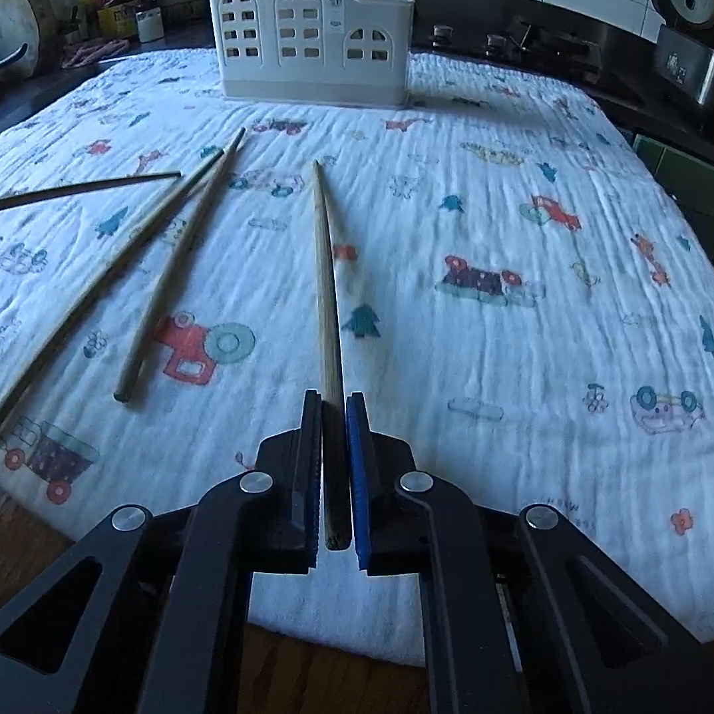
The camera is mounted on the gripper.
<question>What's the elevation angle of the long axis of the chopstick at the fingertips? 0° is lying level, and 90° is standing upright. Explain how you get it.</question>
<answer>Ends: upper <318, 161>; lower <341, 549>
Axis, lower to upper (right, down, forward): (-0.09, -0.72, 0.69)
Up: (0.05, -0.57, -0.82)
Result: 9°</answer>
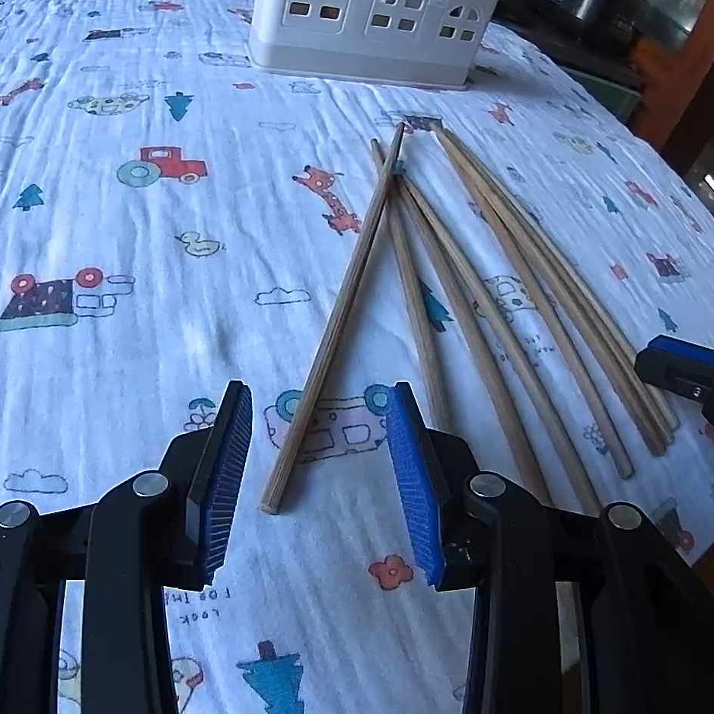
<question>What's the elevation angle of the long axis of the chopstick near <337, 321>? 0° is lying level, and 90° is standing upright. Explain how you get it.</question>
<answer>Ends: upper <403, 126>; lower <267, 513>
Axis, lower to upper (right, down, forward): (0.24, -0.81, 0.54)
Up: (0.27, -0.52, -0.81)
Result: 3°</answer>
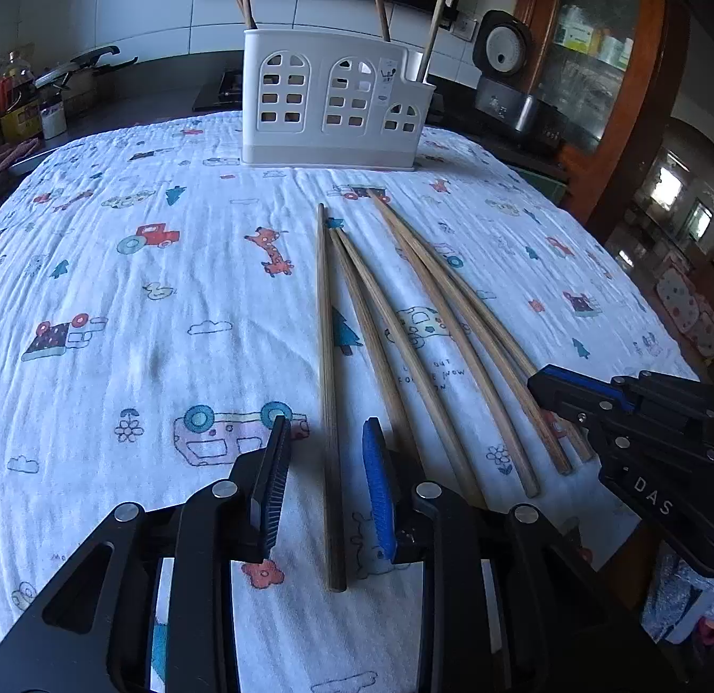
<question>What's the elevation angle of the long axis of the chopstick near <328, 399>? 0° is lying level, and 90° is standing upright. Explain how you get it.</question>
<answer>Ends: upper <319, 203>; lower <337, 592>
Axis, lower to upper (right, down, forward): (-0.09, -0.81, 0.57)
Up: (0.20, -0.61, -0.77)
Result: 2°</answer>
